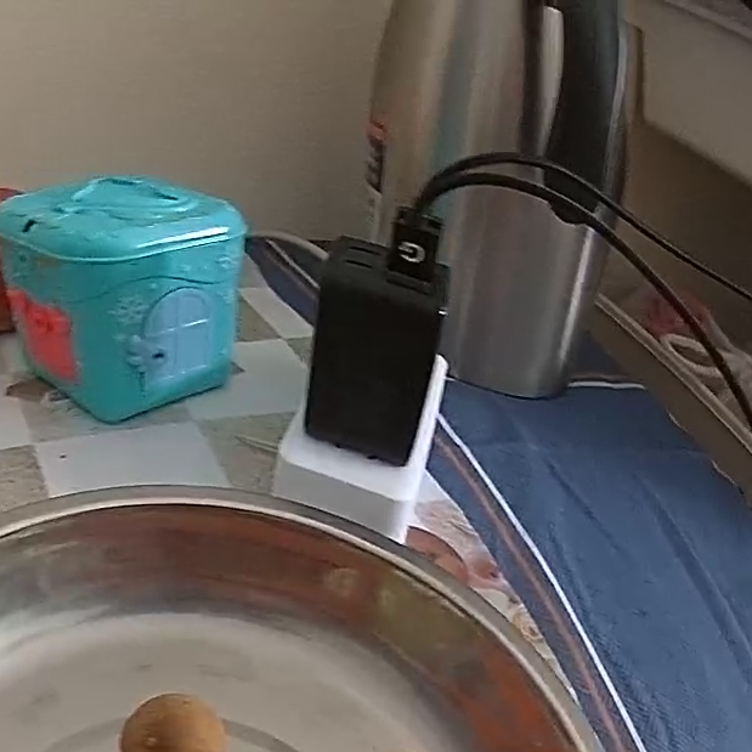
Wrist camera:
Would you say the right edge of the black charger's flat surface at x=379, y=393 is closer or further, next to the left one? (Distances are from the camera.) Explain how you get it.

Normal (right, down, forward): x=-0.15, y=0.49, z=-0.86
Result: closer

